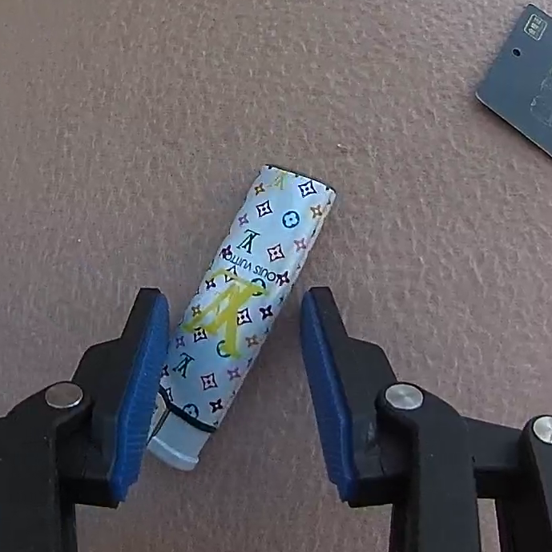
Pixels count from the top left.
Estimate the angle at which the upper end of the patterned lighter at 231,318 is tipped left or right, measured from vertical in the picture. Right by 25 degrees
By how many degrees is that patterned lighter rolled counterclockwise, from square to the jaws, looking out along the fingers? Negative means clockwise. -28
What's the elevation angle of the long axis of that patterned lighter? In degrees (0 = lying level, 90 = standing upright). 4 degrees
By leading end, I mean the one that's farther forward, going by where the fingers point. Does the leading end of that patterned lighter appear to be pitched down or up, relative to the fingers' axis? Up
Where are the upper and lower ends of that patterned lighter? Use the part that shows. 296,171 and 162,463
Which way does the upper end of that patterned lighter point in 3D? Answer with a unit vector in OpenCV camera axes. x=0.39, y=-0.91, z=0.15
